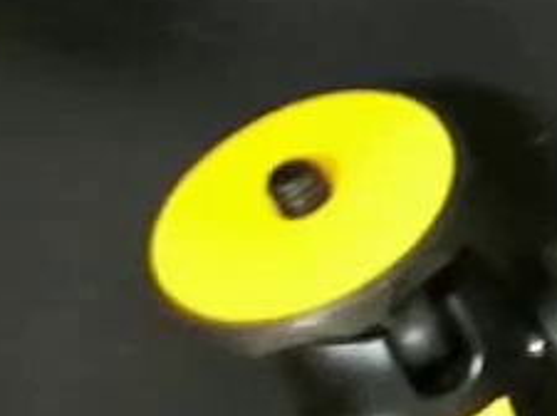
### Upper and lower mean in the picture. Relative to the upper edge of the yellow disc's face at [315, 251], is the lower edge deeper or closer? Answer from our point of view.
closer

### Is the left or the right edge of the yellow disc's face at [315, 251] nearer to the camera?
right

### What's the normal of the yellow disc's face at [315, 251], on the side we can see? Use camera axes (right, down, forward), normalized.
x=-0.39, y=-0.60, z=-0.70

